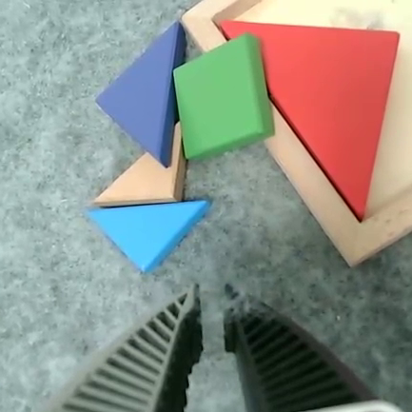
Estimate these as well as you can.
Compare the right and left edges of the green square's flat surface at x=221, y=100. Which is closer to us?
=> right
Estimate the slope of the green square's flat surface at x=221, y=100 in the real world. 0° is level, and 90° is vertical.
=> 21°
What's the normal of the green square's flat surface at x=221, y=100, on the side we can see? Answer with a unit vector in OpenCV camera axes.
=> x=-0.58, y=-0.04, z=-0.81
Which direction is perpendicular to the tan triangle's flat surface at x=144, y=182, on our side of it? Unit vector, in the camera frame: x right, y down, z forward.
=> x=-0.43, y=-0.36, z=-0.82
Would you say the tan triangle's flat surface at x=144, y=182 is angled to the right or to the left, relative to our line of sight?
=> left
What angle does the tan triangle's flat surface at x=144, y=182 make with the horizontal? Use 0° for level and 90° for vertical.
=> 9°
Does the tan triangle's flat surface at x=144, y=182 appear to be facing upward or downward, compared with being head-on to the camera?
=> up
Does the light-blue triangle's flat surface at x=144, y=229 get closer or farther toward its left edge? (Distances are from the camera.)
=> farther
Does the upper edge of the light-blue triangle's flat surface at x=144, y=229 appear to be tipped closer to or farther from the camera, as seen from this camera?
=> farther
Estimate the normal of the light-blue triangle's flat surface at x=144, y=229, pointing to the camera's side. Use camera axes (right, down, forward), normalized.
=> x=-0.31, y=-0.24, z=-0.92
